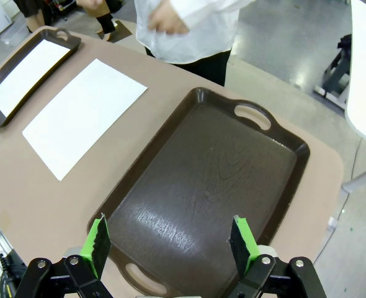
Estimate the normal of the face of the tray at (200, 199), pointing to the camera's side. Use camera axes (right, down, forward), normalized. x=-0.04, y=-0.41, z=-0.91
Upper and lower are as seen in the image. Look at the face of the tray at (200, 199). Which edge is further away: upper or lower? the upper edge
